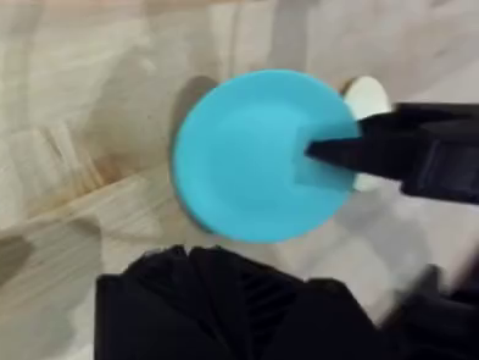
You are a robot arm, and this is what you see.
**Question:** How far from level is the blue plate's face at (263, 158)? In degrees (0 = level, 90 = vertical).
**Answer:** 38°.

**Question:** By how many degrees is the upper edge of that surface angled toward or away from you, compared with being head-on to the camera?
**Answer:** Toward me by 12°.

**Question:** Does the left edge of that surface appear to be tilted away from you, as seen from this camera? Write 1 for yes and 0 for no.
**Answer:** 0

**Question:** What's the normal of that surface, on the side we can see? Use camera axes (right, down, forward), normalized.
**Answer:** (0.29, 0.24, -0.93)

